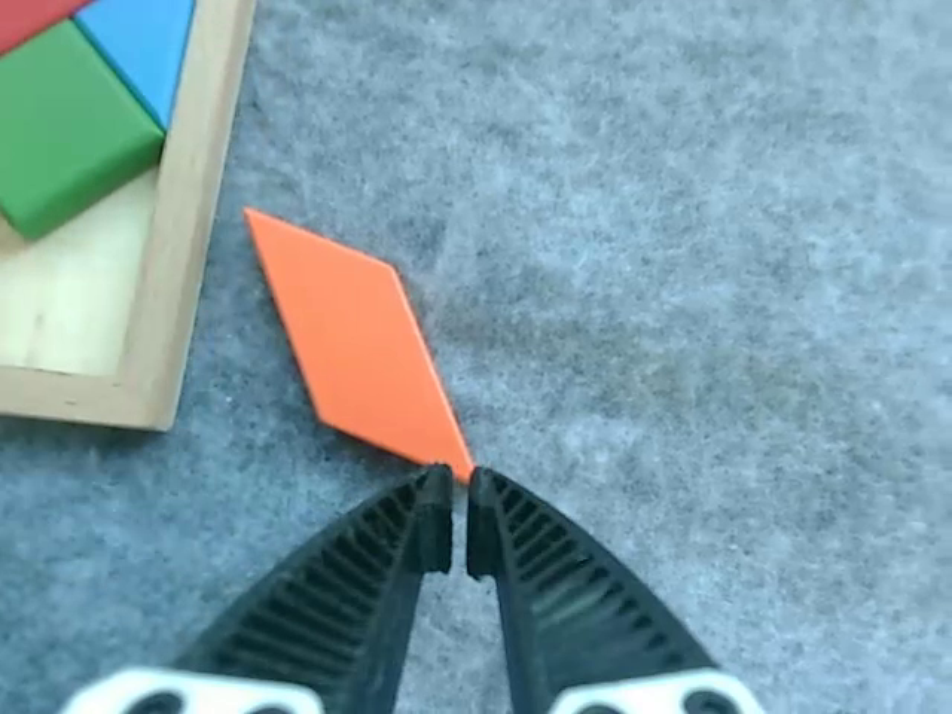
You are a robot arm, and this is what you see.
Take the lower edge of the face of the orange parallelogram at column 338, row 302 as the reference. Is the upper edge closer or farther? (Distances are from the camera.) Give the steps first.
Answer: Normal (right, down, forward): [0.02, -0.17, -0.99]
Result: farther
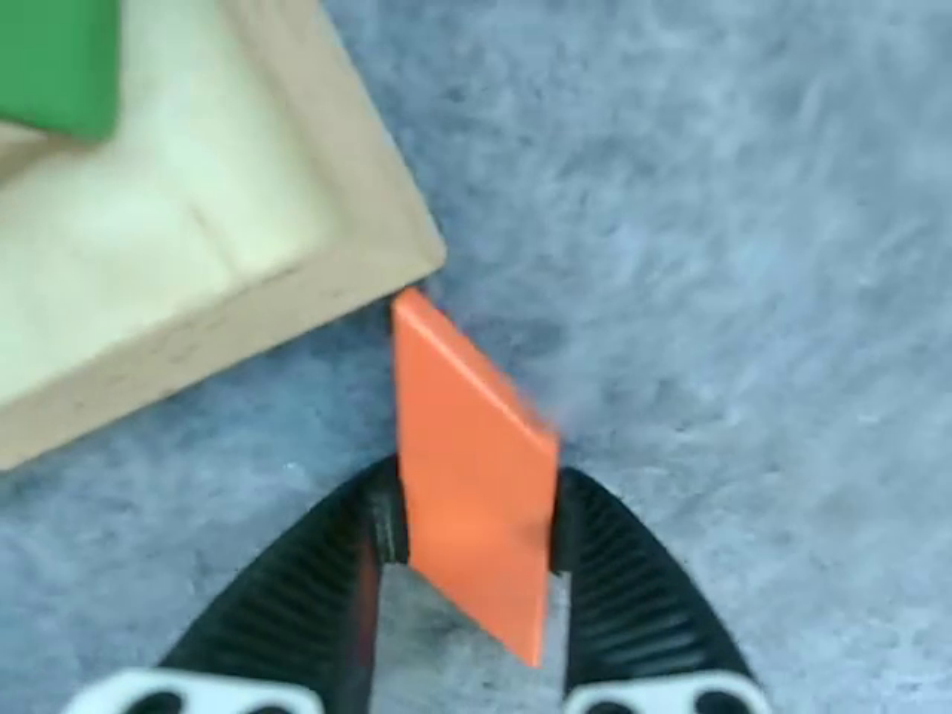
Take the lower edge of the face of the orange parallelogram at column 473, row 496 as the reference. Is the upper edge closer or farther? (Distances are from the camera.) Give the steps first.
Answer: Normal (right, down, forward): [-0.19, 0.41, -0.89]
Result: closer
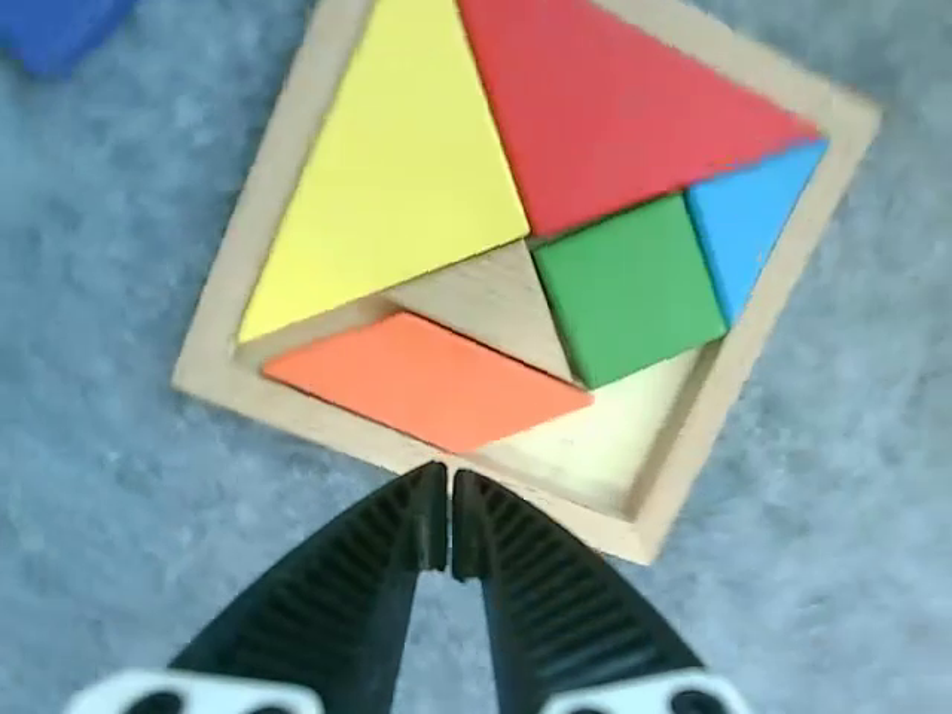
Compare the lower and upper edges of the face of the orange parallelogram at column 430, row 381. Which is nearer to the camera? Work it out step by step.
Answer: Normal (right, down, forward): [0.08, 0.20, -0.98]
Result: upper
